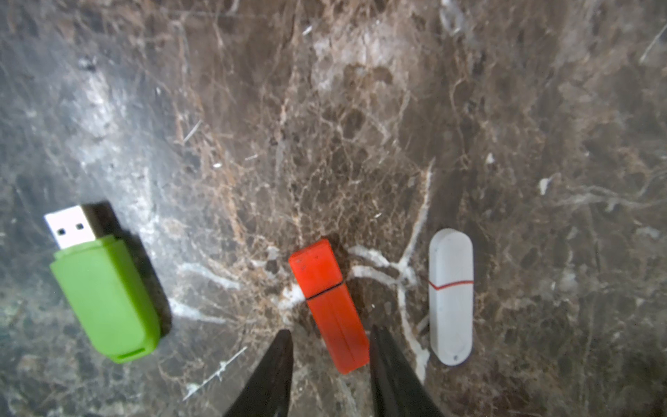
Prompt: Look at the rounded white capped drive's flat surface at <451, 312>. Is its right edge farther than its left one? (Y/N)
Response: Y

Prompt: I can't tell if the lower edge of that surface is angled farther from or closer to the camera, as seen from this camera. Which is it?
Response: farther from the camera

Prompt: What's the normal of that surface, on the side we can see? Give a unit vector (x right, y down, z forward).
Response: [0.11, 0.19, -0.98]

